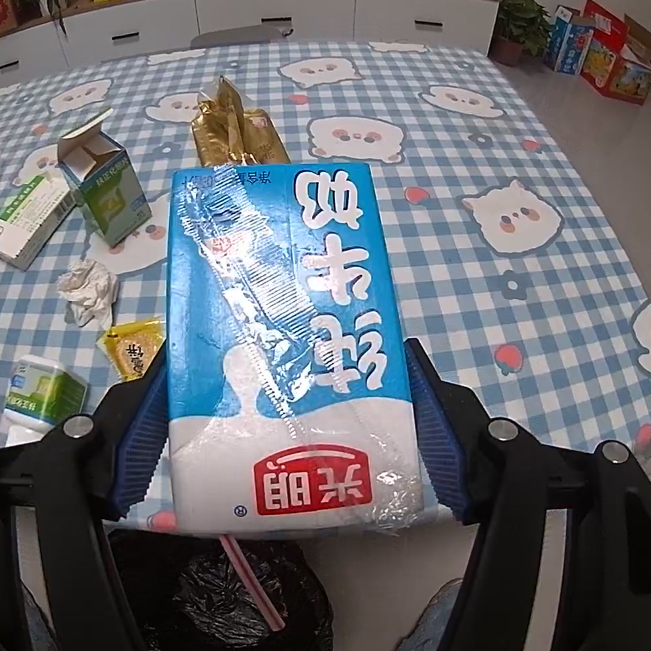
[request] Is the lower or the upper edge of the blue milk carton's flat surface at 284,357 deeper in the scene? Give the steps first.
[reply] Normal (right, down, forward): [0.11, -0.26, -0.96]
Result: upper
